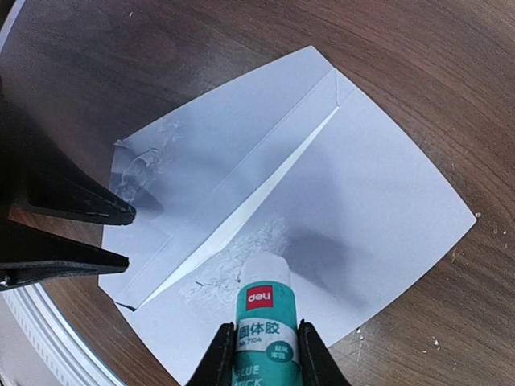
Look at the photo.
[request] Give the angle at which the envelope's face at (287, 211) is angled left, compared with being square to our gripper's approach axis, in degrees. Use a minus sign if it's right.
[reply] 17
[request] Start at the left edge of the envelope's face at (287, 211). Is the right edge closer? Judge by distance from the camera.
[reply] Yes
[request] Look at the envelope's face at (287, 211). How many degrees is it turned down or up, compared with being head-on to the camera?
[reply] Down by 5 degrees
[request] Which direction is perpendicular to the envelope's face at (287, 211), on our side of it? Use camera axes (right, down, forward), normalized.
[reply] x=-0.29, y=0.02, z=-0.96
